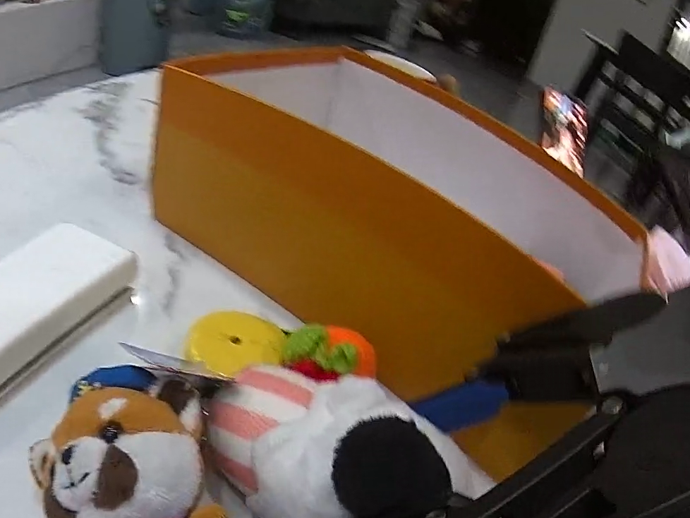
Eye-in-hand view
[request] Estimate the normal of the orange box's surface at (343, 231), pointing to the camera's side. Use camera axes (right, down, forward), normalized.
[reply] [-0.54, 0.32, -0.78]
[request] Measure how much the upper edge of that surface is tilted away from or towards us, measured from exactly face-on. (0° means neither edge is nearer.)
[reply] 20° towards us
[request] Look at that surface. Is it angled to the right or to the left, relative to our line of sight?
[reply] To the left
